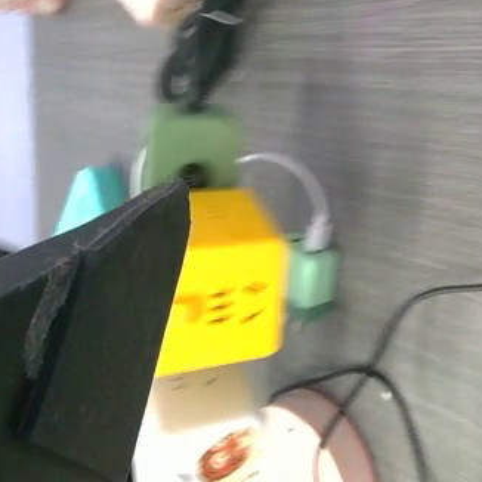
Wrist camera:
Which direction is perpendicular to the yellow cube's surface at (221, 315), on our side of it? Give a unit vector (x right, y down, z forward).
x=0.21, y=0.49, z=-0.85
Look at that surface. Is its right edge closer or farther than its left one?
Farther.
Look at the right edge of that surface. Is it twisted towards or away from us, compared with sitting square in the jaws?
Away.
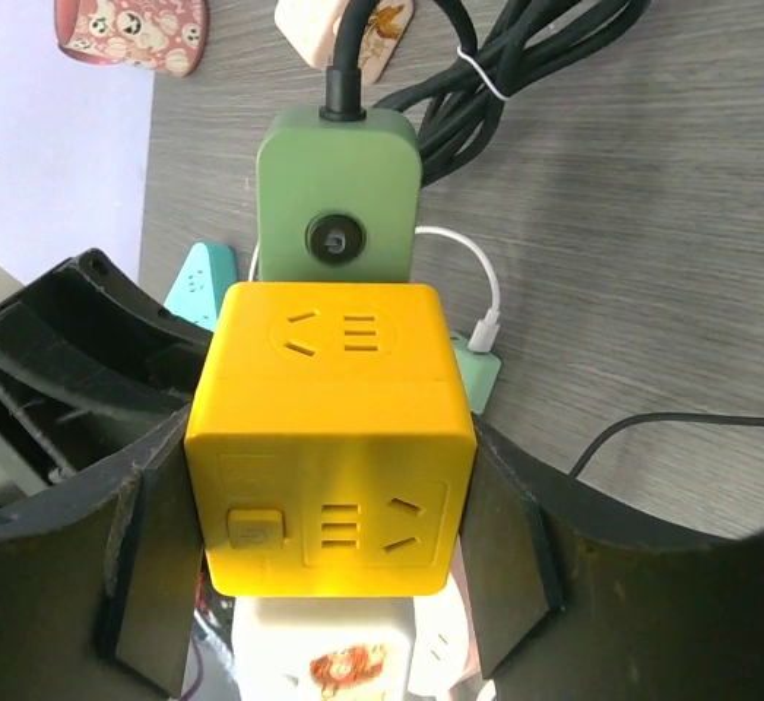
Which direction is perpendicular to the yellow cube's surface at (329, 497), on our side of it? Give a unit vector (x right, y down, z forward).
x=0.07, y=0.50, z=-0.86
